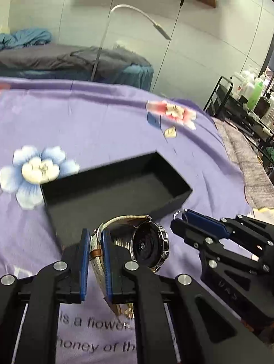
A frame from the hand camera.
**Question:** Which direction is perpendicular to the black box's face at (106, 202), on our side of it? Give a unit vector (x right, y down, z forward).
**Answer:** [0.29, -0.61, -0.74]

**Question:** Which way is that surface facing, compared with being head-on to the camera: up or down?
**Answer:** Up

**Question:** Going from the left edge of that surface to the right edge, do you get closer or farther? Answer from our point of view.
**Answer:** Farther

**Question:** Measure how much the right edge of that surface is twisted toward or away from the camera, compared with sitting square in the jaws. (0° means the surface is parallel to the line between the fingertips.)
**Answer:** Away by 5°

